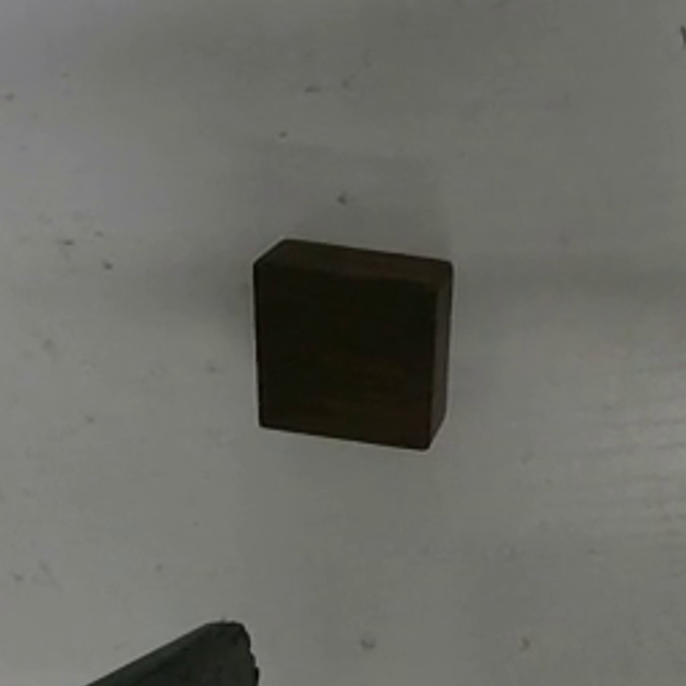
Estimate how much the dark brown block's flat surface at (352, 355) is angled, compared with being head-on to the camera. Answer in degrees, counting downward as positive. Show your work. Normal (right, down, forward): [-0.26, 0.36, -0.90]
Result: 22
